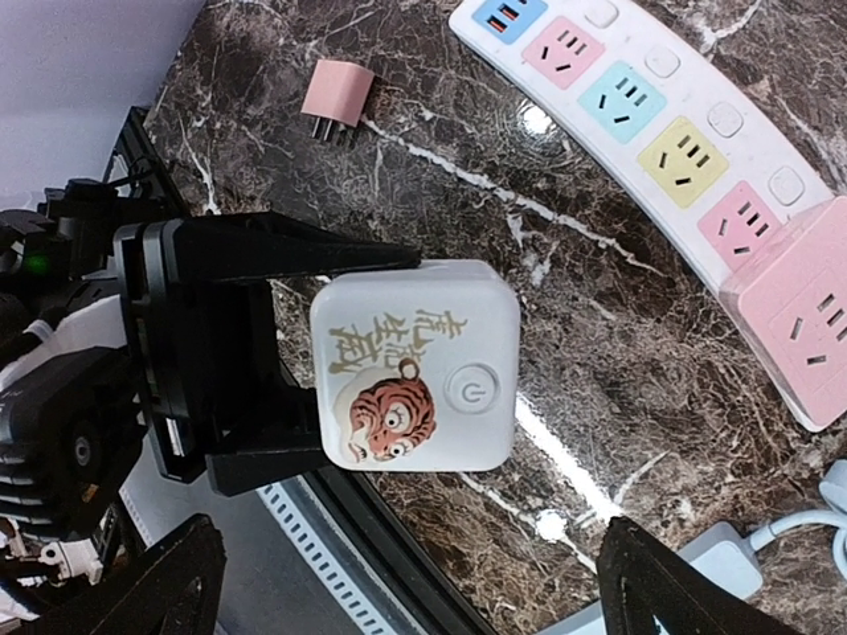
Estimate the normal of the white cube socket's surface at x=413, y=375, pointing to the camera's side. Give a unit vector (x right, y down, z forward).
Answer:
x=-0.05, y=0.22, z=-0.97
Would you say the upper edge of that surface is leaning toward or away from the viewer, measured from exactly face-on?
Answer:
toward
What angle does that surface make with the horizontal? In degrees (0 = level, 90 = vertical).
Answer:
27 degrees
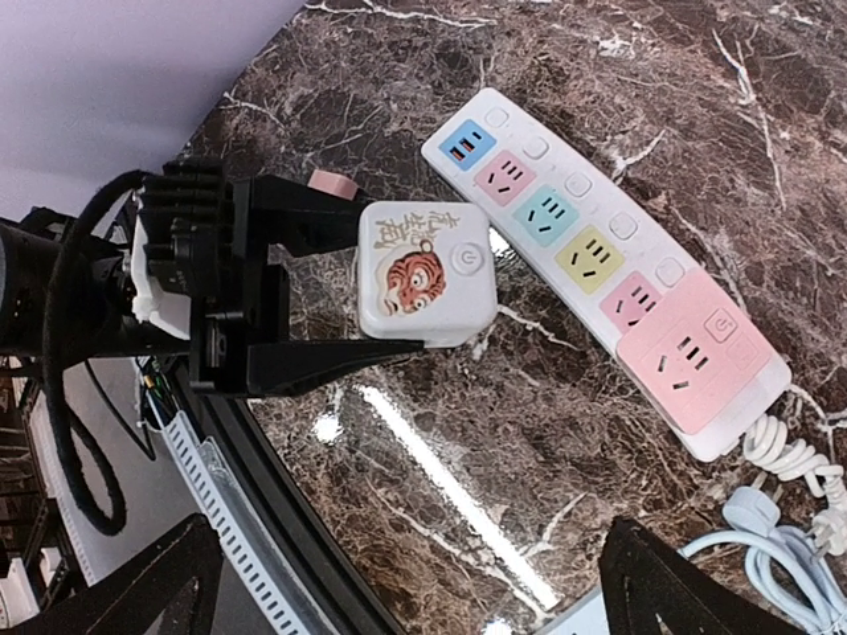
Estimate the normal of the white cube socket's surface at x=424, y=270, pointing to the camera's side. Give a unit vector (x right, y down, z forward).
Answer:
x=0.13, y=-0.20, z=-0.97
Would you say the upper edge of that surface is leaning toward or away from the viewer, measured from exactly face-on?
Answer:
away
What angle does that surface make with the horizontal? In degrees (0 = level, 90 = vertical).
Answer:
31 degrees
